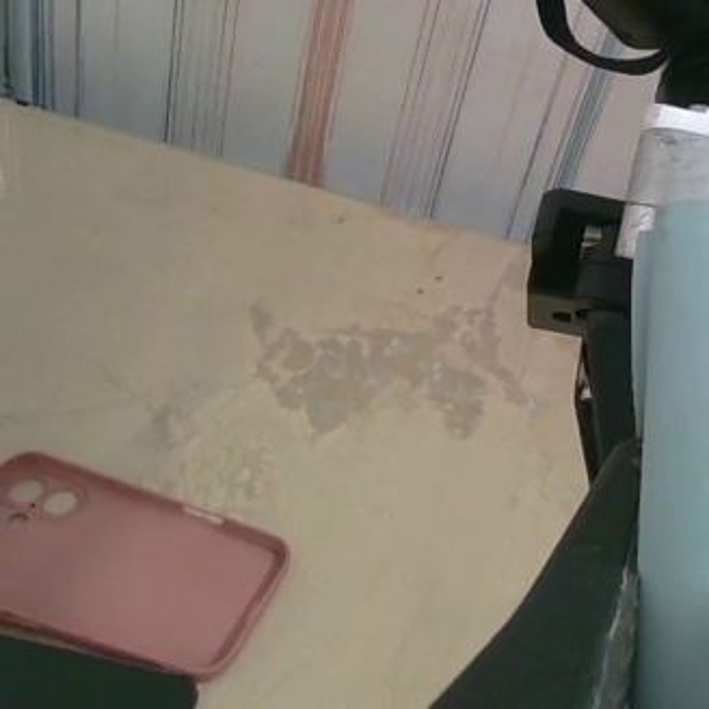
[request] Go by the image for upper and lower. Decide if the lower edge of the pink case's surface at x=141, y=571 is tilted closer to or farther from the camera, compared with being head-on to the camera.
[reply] closer
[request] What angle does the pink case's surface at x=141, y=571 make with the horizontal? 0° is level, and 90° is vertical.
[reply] 1°
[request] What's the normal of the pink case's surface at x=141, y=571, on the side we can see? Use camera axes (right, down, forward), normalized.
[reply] x=0.14, y=-0.69, z=-0.71
